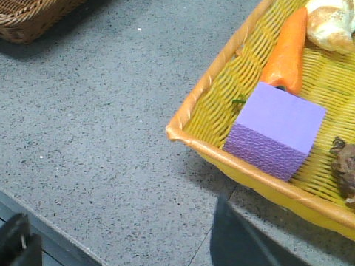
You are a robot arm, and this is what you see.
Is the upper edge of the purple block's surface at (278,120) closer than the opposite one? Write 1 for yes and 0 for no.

0

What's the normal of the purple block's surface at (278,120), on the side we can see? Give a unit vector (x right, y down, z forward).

[0.16, -0.62, -0.77]

